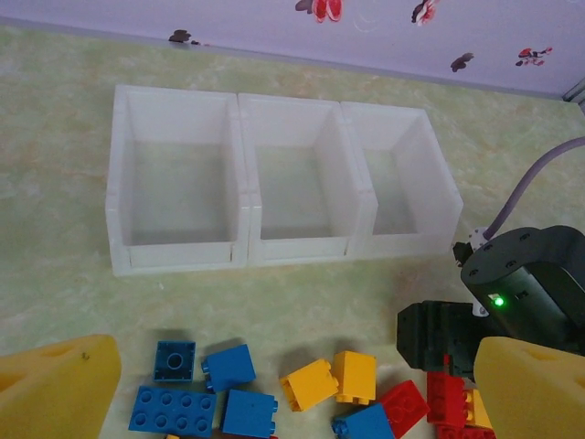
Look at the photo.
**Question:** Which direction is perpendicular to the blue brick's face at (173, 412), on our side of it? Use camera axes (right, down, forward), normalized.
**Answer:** x=0.24, y=-0.49, z=-0.84

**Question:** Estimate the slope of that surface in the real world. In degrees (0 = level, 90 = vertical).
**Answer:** 2°

